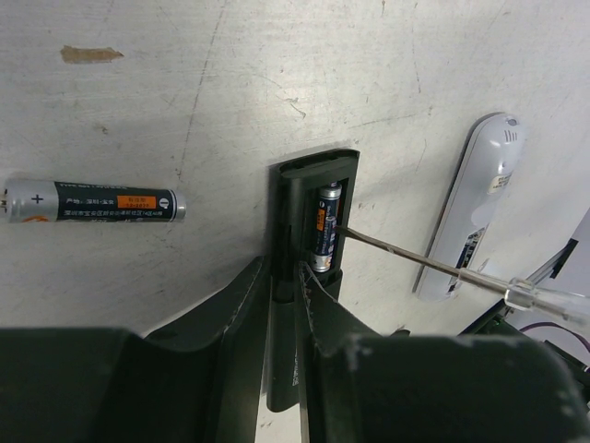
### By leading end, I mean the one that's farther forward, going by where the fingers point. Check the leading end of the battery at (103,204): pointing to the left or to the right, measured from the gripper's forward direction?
to the right

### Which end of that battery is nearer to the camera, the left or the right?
the left end

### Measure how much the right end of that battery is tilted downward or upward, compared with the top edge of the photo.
downward by 3 degrees

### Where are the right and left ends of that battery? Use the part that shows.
(186,208) and (2,199)

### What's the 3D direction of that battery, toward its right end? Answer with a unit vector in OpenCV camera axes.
x=0.74, y=0.02, z=0.68

